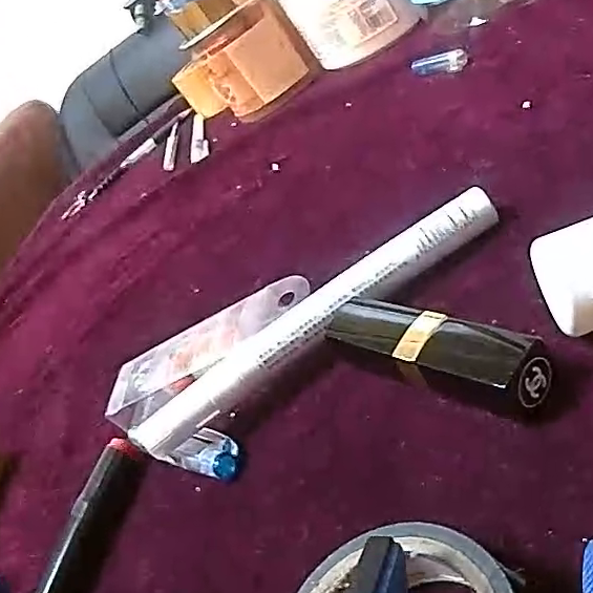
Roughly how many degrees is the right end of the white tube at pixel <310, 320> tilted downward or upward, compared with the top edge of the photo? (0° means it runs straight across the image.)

36° up

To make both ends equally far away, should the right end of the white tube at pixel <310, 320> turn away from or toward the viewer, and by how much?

turn it 7° away from the viewer

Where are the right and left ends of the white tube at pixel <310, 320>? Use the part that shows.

<489, 199> and <139, 451>

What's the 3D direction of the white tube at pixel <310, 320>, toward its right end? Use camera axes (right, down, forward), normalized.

(0.81, -0.58, -0.10)

